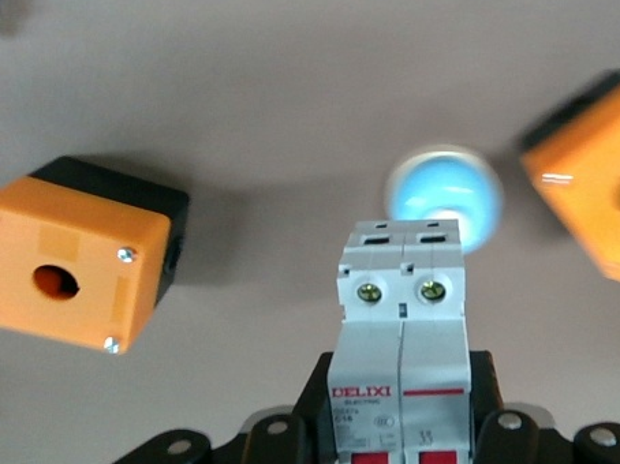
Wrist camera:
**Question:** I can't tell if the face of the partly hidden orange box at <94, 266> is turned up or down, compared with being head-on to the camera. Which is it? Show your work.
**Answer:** Normal (right, down, forward): (-0.16, 0.47, -0.87)
Result: Down.

